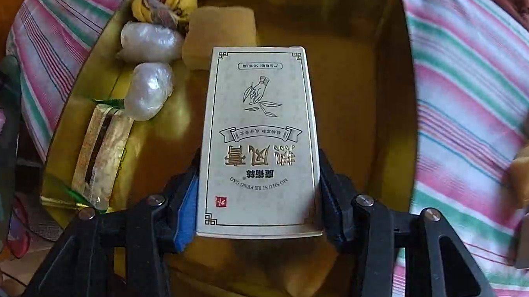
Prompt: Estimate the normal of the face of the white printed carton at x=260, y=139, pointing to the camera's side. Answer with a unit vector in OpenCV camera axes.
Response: [-0.06, -0.28, -0.96]

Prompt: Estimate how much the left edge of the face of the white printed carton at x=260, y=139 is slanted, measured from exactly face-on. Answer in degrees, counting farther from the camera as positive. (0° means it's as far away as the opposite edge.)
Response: 5

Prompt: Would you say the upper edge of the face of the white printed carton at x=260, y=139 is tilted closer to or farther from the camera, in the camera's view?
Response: Farther.

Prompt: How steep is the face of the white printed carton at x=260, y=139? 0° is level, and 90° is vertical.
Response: 6°.

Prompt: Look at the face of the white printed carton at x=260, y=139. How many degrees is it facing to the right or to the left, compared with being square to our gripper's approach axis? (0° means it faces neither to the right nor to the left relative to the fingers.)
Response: 7° left.

